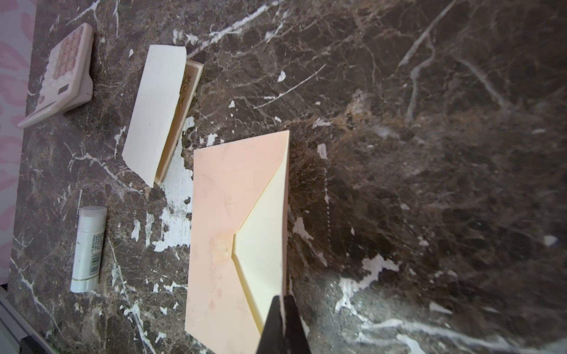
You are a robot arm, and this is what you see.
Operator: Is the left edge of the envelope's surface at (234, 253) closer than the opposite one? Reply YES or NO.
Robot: NO
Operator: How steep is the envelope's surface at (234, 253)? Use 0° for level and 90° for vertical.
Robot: 10°.
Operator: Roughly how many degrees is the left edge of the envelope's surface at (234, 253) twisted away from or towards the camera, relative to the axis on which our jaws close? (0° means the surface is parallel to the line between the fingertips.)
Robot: 35° away from the camera.
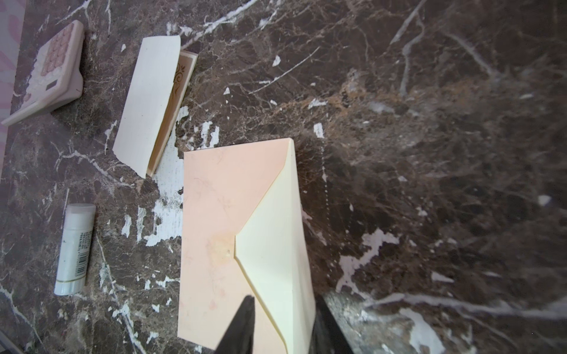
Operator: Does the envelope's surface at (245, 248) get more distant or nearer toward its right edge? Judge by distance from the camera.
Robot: Nearer.
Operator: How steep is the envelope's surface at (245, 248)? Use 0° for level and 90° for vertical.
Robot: 0°.
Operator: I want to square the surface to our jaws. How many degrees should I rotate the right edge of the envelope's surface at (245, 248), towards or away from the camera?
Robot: Turn it 24° away from the camera.
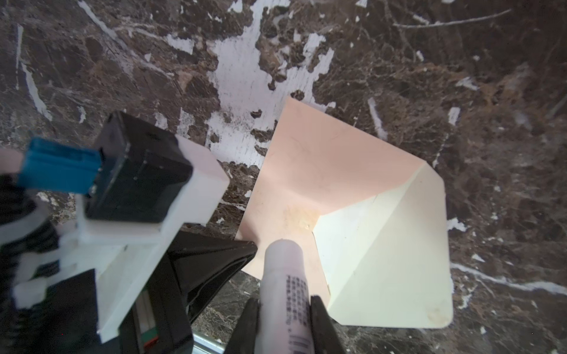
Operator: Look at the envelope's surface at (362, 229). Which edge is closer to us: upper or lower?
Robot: The upper edge.
